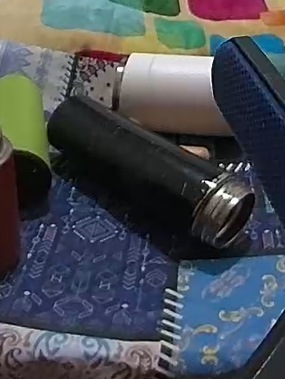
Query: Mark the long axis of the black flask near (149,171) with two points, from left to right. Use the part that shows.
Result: (54,111) and (246,225)
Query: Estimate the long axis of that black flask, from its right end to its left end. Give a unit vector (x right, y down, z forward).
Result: (-0.71, -0.48, 0.52)
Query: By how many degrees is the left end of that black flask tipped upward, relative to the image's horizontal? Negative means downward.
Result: 31
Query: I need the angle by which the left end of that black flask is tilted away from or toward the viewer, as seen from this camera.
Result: 34° away.
